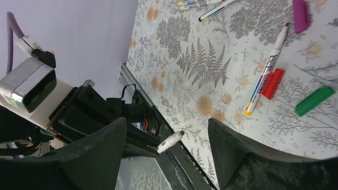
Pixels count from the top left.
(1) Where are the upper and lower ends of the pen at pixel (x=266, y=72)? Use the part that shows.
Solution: (x=289, y=23) and (x=246, y=115)
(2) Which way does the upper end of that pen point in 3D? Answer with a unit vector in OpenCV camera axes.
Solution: [0.25, -0.91, -0.33]
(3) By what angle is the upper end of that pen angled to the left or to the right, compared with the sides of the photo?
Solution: Right by 25 deg.
